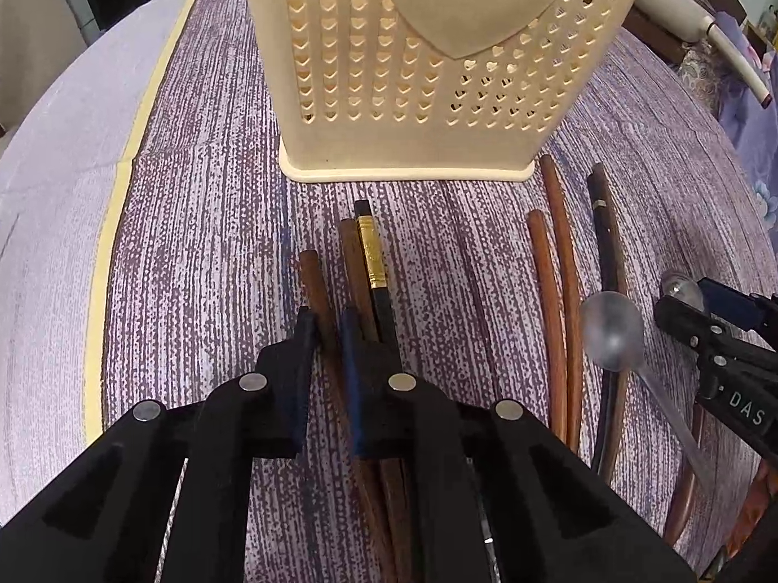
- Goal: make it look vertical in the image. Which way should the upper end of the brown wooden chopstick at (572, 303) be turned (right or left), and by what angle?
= Turn it right by 5 deg
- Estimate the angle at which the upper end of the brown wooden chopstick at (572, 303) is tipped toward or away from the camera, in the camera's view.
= Away from the camera by 18 deg
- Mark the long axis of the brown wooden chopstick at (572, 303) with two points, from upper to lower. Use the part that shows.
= (544, 155) and (570, 453)
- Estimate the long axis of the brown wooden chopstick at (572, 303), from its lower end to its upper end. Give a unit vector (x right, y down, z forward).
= x=0.07, y=-0.95, z=0.32
